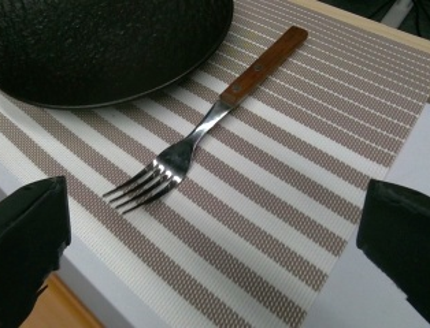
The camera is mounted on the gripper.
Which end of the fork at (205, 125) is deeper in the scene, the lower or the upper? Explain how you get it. Ends: upper (300, 26); lower (121, 214)
Axis, lower to upper (right, down, forward): x=0.63, y=-0.71, z=0.31
Result: The upper end.
